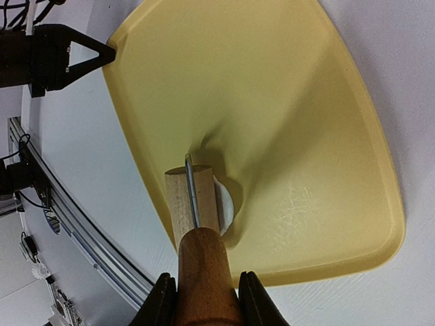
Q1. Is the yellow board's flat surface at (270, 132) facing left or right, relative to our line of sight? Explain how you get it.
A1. Normal (right, down, forward): (-0.47, 0.24, -0.85)
Result: Left.

